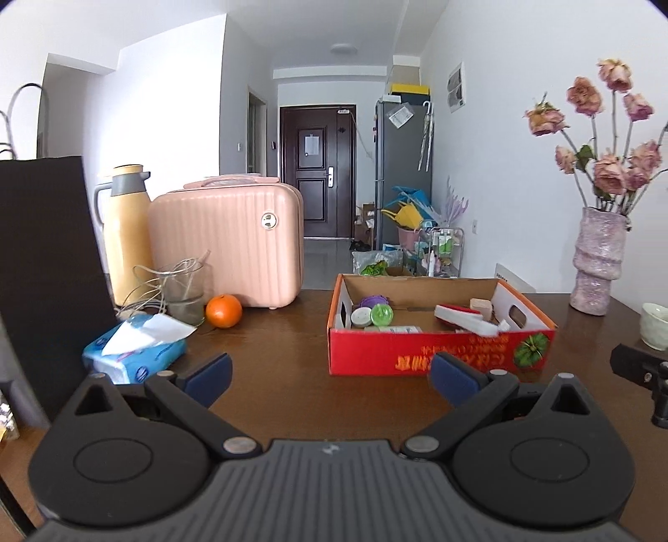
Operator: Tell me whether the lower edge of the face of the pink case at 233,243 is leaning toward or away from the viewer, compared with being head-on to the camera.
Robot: Away
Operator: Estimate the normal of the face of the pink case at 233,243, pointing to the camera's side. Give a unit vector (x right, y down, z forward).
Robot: [0.00, 0.32, -0.95]
